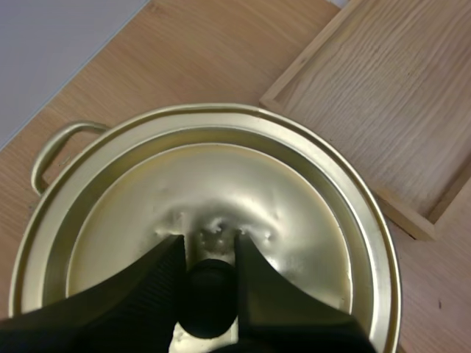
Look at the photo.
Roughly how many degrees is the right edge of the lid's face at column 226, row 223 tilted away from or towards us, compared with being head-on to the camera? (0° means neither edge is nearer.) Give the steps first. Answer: Normal (right, down, forward): [-0.03, -0.11, -0.99]
Result: 3° towards
